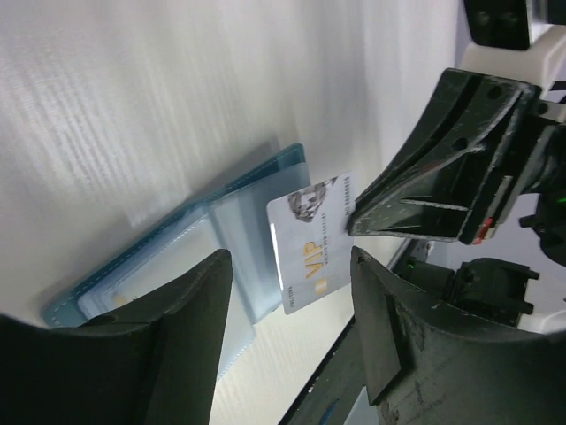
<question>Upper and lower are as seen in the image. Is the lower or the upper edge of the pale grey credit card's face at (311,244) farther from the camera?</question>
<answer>Lower.</answer>
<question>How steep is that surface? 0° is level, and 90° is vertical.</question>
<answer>27 degrees.</answer>
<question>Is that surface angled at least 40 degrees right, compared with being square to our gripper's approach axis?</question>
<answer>No.</answer>
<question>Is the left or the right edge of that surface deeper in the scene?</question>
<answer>Right.</answer>
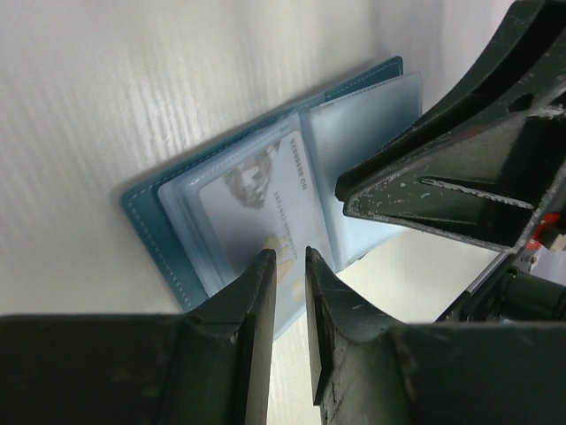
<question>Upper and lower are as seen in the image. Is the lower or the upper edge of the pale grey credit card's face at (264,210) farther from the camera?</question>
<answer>Lower.</answer>
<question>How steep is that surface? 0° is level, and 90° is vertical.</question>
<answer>1 degree.</answer>
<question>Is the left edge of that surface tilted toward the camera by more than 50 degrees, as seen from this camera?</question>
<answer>No.</answer>
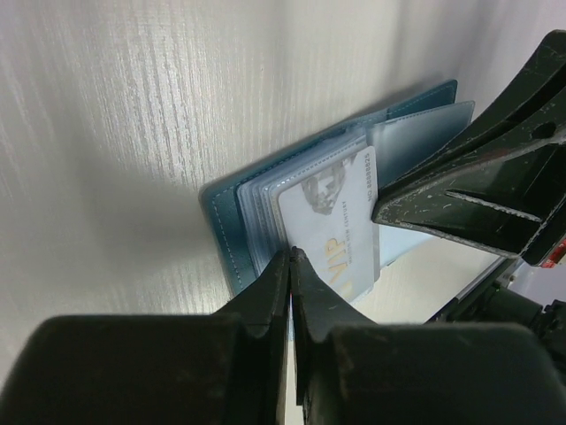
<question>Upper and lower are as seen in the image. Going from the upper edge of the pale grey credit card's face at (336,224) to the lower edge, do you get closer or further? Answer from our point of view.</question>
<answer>Further.</answer>
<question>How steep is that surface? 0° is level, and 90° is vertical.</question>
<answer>6 degrees.</answer>
